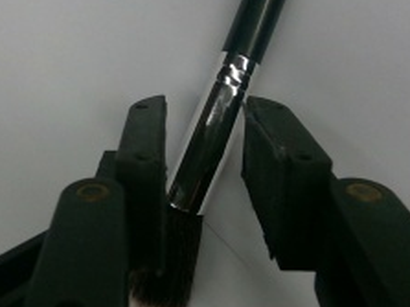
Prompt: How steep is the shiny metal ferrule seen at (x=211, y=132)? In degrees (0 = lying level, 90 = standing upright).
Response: 2 degrees

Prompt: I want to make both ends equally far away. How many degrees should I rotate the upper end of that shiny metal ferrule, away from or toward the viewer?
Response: turn it 1 degree away from the viewer

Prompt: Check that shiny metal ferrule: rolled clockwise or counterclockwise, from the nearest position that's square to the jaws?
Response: CW

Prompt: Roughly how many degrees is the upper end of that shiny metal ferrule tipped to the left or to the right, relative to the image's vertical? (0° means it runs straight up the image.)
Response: 21 degrees right

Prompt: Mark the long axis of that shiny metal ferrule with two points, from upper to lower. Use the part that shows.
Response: (x=241, y=55) and (x=181, y=210)

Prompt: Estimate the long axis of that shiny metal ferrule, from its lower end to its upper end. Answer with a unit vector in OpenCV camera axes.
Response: (0.37, -0.93, -0.06)

